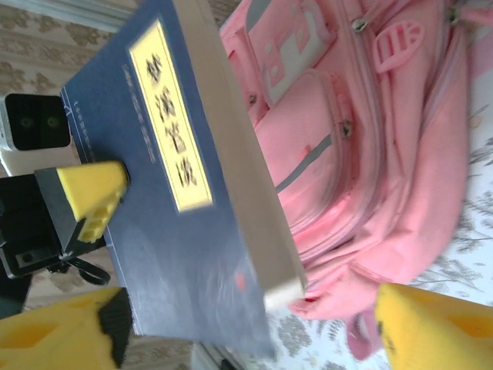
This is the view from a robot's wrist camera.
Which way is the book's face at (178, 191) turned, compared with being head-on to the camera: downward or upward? down
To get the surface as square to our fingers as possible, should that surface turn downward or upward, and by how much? turn it 13 degrees down
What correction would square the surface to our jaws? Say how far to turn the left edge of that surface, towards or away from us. turn it 37 degrees towards us
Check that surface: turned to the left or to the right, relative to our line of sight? left
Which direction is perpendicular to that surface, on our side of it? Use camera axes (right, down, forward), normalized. x=-0.60, y=0.18, z=-0.78
